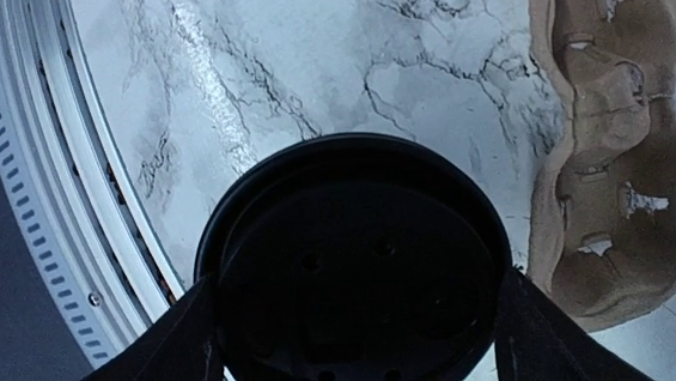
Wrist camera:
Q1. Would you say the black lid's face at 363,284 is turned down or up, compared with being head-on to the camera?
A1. down

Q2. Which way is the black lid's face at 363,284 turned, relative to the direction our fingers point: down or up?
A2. up

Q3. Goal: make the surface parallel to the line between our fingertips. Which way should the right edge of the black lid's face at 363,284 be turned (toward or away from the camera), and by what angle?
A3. turn it toward the camera by 4 deg

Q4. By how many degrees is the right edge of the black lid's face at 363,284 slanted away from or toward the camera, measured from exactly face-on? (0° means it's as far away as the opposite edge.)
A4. away by 5 deg

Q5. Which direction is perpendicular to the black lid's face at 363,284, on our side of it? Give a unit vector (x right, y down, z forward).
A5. (0.03, 0.21, -0.98)

